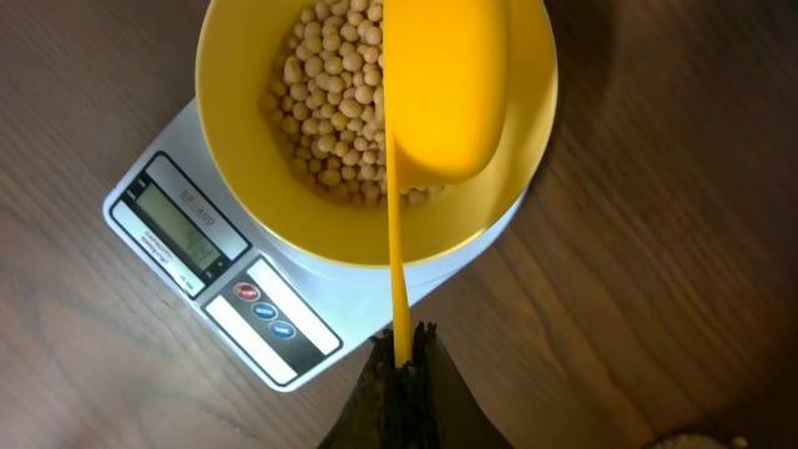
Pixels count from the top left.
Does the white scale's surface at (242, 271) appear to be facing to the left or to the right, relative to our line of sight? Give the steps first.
Normal (right, down, forward): x=-0.14, y=0.31, z=-0.94
Result: to the left
